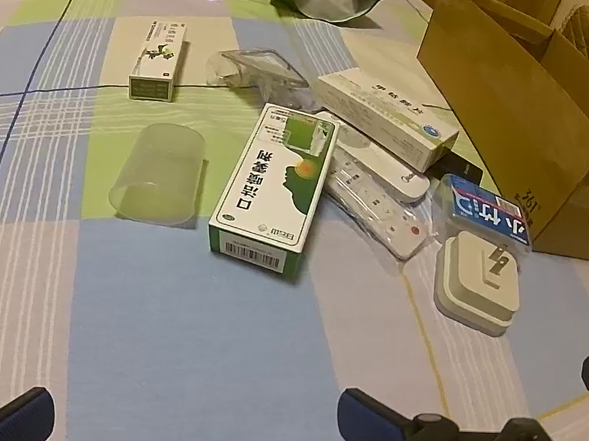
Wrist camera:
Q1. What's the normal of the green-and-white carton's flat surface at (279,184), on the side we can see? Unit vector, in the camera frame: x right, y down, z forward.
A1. (0.13, -0.55, -0.82)

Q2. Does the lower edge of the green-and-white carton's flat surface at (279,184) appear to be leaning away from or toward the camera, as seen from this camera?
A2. Toward.

